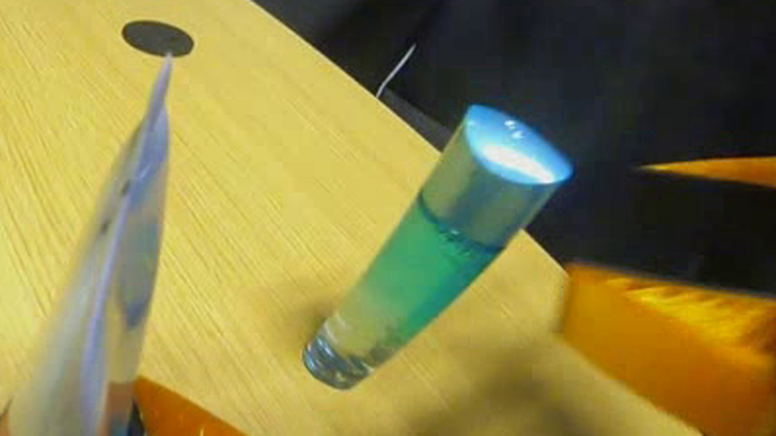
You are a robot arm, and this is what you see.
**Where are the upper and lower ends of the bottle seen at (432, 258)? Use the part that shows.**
(526, 125) and (322, 381)

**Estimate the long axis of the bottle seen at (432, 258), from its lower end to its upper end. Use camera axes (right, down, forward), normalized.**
x=0.40, y=-0.68, z=-0.62

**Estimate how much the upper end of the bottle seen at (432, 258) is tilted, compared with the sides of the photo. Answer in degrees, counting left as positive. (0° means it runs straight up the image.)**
-39

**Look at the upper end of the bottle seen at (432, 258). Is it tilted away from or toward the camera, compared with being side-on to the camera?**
toward the camera

